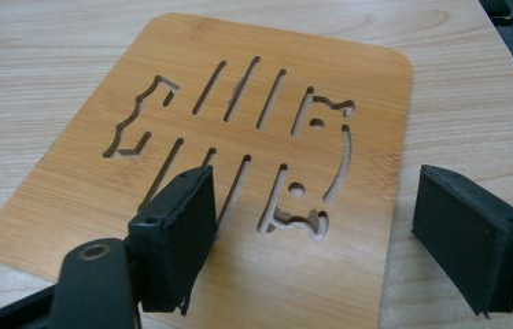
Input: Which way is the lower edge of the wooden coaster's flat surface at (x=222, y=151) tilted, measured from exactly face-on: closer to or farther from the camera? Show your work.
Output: Normal (right, down, forward): [-0.14, -0.47, -0.87]
Result: closer
